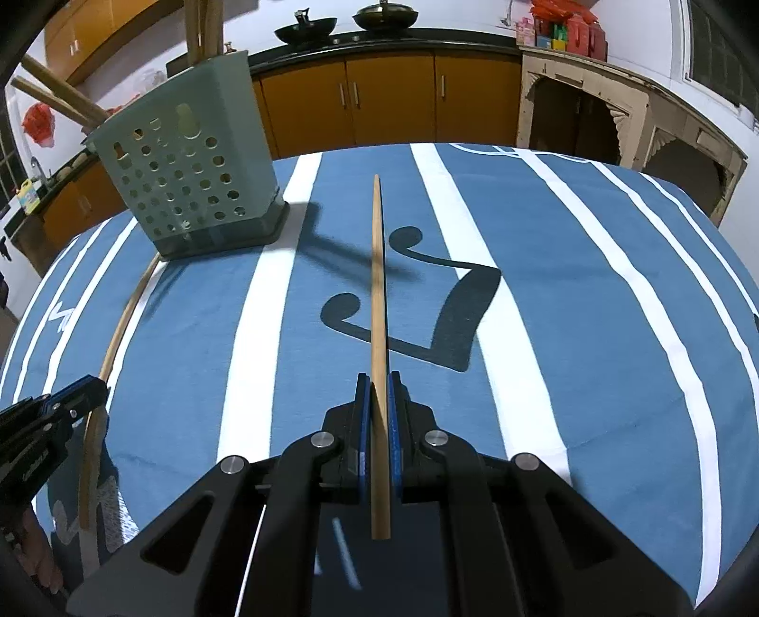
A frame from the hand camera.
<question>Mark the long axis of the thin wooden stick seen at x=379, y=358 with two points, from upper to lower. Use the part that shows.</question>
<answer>x=377, y=175 and x=381, y=539</answer>
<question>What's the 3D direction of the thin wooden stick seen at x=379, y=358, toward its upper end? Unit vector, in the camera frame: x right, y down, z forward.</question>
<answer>x=-0.01, y=-0.76, z=0.65</answer>
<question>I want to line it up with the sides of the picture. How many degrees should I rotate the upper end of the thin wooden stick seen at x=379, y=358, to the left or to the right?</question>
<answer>Turn it 1 degree to the right.</answer>
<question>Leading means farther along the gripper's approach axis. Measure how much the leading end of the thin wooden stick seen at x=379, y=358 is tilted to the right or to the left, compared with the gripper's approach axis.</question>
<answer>1 degree to the left.</answer>
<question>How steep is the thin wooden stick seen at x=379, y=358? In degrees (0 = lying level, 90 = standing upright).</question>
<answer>2 degrees.</answer>
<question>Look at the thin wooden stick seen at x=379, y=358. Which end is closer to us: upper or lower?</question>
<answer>The lower end.</answer>
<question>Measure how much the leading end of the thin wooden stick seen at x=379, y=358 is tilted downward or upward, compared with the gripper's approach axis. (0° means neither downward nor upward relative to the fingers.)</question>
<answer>34 degrees upward.</answer>
